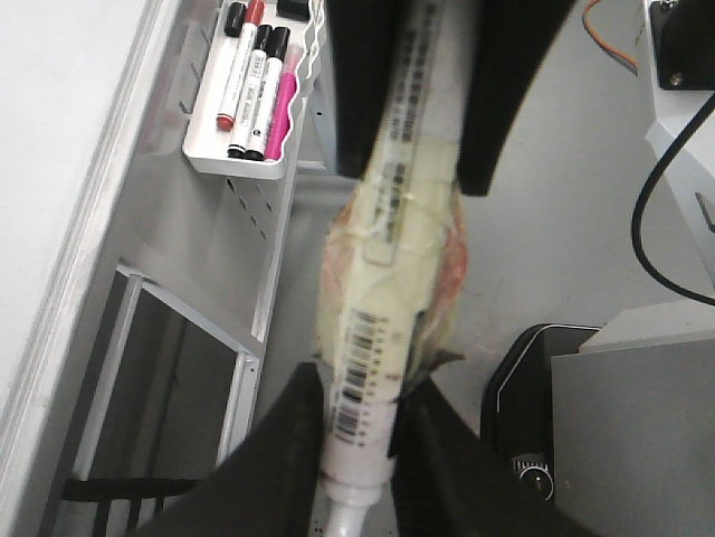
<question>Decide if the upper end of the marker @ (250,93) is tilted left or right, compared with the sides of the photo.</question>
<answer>right</answer>
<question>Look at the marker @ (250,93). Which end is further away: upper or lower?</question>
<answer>the upper end</answer>
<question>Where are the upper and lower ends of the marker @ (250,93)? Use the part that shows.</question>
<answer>(265,24) and (234,158)</answer>
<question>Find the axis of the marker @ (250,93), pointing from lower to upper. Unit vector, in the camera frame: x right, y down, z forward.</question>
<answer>x=0.12, y=-0.93, z=0.35</answer>
